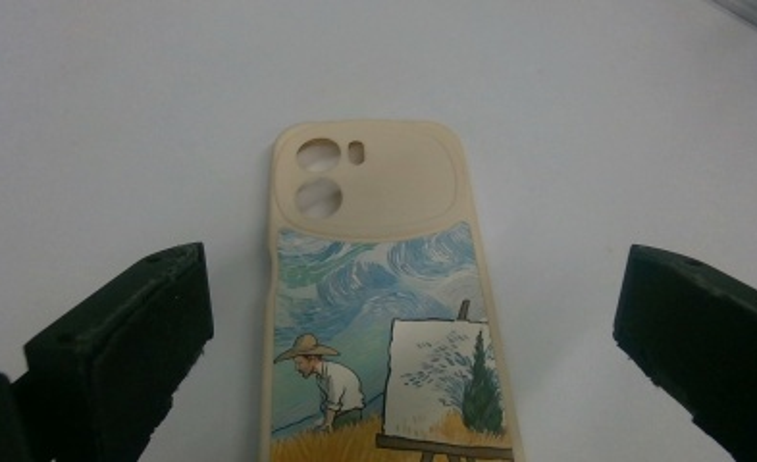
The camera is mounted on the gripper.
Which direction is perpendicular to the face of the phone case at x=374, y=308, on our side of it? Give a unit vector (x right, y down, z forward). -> [0.07, -0.46, -0.88]
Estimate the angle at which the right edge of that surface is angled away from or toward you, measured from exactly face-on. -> 4 degrees away.
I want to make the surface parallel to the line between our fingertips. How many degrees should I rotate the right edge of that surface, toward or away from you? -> Turn it 4 degrees toward me.
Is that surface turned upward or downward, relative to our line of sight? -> Up.
